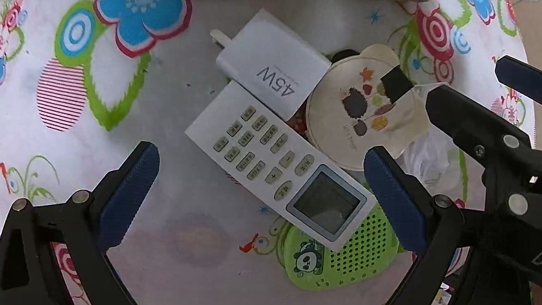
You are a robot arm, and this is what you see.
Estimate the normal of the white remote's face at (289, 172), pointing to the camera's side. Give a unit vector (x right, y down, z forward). x=0.10, y=0.01, z=-1.00
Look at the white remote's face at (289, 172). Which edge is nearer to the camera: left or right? The left edge.
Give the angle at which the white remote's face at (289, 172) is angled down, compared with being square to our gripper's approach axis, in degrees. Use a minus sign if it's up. -33
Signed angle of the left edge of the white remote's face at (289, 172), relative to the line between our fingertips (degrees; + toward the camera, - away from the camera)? 2
